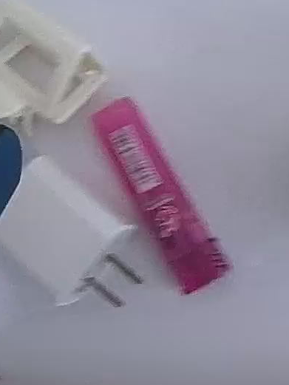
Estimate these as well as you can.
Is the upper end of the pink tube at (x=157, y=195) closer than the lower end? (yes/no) no
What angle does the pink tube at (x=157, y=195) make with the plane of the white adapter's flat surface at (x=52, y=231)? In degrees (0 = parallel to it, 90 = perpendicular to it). 0°
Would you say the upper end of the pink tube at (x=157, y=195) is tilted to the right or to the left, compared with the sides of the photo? left
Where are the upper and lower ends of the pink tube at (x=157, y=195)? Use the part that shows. (x=109, y=102) and (x=209, y=285)
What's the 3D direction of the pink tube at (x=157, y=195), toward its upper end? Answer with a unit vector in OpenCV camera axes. x=-0.45, y=-0.88, z=0.18
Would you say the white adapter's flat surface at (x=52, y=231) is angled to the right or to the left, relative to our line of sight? left
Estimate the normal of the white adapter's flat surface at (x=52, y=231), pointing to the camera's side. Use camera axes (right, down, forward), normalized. x=-0.24, y=-0.07, z=-0.97
